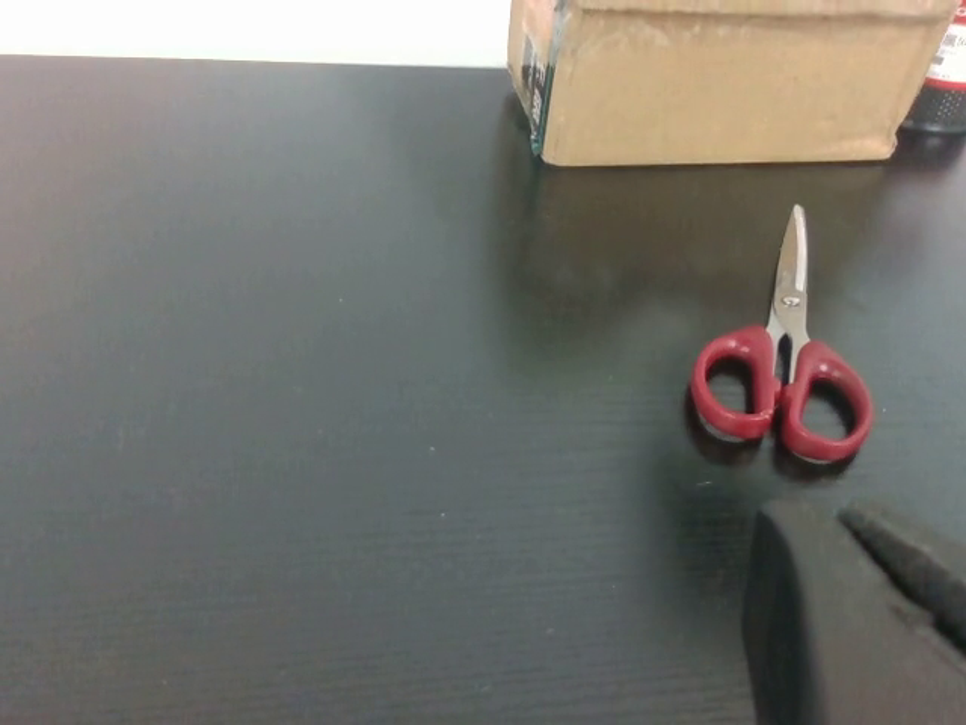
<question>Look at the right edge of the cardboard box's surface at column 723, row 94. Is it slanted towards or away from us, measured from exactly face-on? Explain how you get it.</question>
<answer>Normal (right, down, forward): [0.17, 0.69, -0.70]
Result: away from us</answer>
